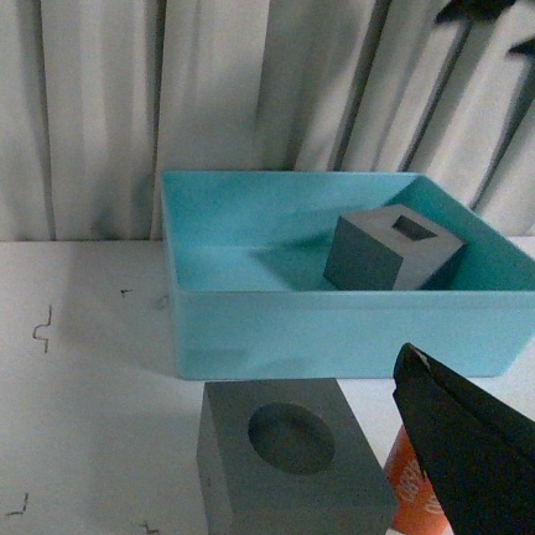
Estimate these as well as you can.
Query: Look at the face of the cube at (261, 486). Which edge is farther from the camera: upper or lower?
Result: The upper edge.
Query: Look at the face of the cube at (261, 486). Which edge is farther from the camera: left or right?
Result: The right edge.
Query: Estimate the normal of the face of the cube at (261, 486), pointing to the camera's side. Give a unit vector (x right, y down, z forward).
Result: x=0.15, y=-0.82, z=-0.54
